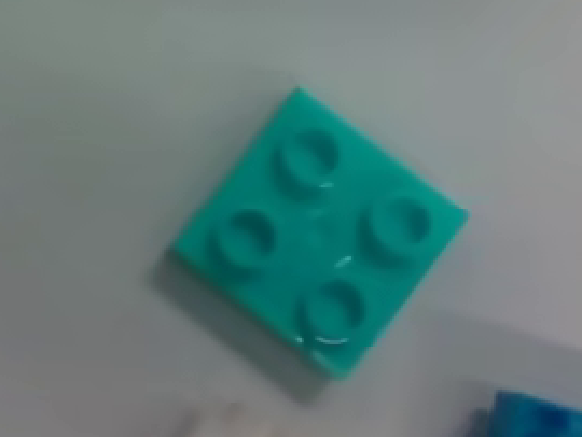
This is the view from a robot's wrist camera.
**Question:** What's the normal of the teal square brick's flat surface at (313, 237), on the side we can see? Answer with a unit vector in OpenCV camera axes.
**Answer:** (0.16, -0.07, -0.99)

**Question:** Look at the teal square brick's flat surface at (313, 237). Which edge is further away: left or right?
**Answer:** the right edge

